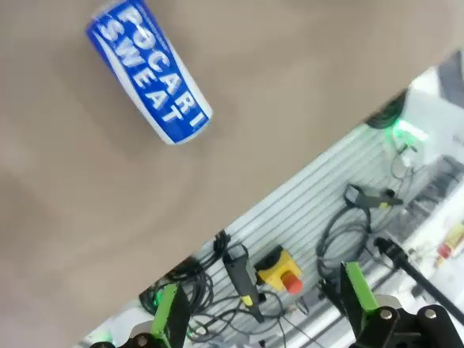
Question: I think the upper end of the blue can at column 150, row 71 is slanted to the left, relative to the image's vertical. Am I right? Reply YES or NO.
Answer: YES

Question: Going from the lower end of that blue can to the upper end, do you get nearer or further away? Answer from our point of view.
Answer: nearer

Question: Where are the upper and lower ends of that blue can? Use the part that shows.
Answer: column 109, row 4 and column 192, row 138

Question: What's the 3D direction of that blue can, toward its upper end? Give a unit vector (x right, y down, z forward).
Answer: (-0.43, -0.71, -0.55)

